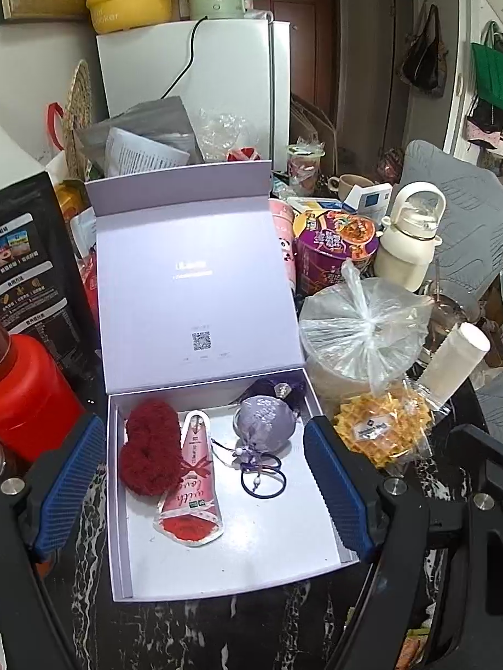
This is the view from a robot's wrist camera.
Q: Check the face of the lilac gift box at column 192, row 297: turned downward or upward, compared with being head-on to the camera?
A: Up.
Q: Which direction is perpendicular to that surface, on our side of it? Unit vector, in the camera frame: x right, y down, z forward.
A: (0.15, -0.19, -0.97)
